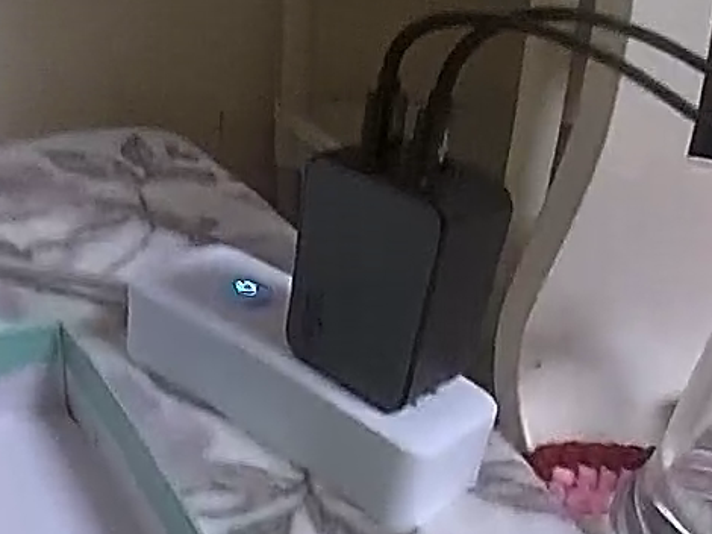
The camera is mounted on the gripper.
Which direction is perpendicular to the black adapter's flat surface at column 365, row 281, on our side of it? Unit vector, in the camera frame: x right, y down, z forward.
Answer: [-0.55, 0.30, -0.78]
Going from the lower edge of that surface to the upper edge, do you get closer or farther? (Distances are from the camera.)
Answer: closer
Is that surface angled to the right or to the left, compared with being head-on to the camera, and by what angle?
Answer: 35° left
